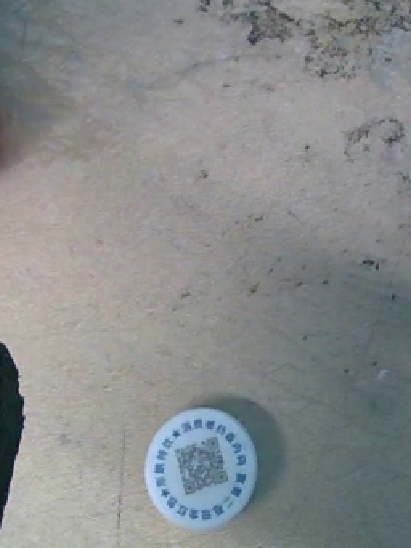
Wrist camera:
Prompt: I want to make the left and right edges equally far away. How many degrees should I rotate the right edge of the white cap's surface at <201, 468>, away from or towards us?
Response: Turn it 2° away from us.

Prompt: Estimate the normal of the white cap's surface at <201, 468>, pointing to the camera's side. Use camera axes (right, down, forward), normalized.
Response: (-0.03, -0.28, -0.96)

